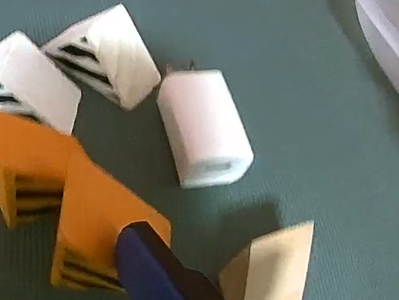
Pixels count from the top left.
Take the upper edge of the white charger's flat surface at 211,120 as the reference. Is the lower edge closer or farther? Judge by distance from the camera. closer
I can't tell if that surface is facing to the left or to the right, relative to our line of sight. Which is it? to the right
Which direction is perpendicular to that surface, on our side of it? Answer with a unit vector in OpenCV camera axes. [0.29, -0.52, -0.80]
